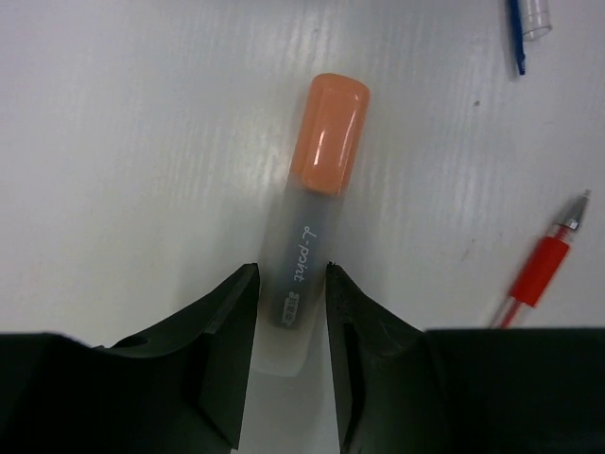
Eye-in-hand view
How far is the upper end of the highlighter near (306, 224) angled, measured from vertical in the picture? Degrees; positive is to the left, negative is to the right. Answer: -13
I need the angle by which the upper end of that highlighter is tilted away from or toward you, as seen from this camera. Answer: Toward me by 10°.
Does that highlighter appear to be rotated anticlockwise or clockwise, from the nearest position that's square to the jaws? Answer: Clockwise.
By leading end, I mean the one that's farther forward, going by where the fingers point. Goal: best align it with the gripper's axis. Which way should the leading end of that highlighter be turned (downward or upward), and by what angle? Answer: Turn it downward by 49°.
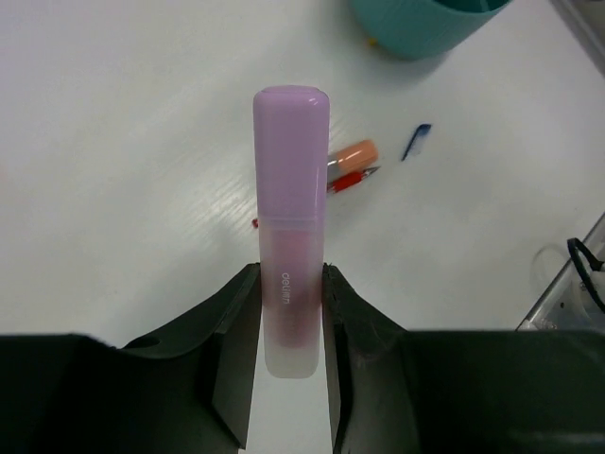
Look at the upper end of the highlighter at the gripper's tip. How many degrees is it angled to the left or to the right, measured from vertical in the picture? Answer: To the right by 1°.
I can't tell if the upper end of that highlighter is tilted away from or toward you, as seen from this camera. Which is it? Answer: Toward me.
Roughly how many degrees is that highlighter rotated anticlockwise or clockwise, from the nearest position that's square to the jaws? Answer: Clockwise by 3°.
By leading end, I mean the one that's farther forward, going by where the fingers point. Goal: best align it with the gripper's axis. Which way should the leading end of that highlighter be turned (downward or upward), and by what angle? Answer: Turn it downward by 66°.
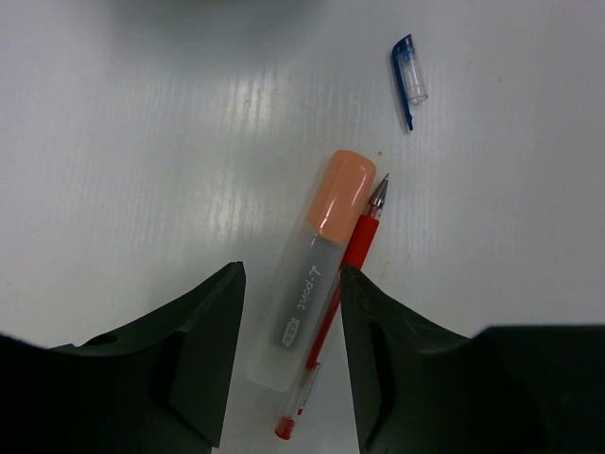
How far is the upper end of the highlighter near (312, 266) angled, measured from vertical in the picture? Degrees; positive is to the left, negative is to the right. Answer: -22
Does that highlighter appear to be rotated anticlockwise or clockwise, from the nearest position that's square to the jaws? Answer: Clockwise.
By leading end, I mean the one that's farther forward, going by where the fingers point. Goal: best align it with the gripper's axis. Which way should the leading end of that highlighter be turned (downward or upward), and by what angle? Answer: Turn it downward by 42°.
